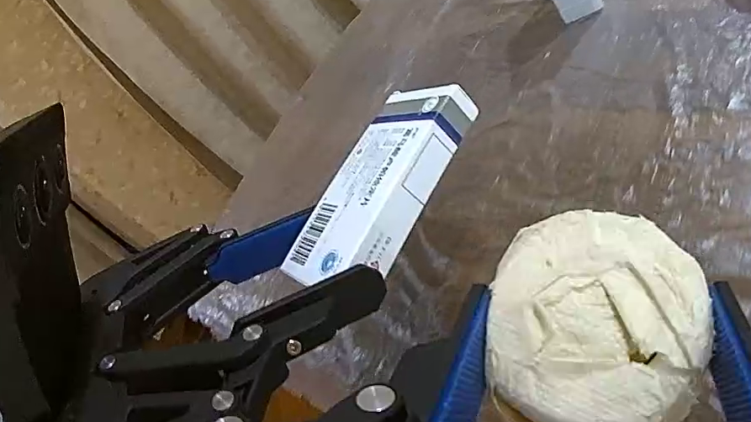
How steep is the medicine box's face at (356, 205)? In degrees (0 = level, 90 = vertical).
2 degrees.
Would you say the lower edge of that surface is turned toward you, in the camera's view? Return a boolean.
True
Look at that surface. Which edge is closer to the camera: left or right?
Right.
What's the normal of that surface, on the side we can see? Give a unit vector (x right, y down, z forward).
(-0.70, -0.50, -0.52)
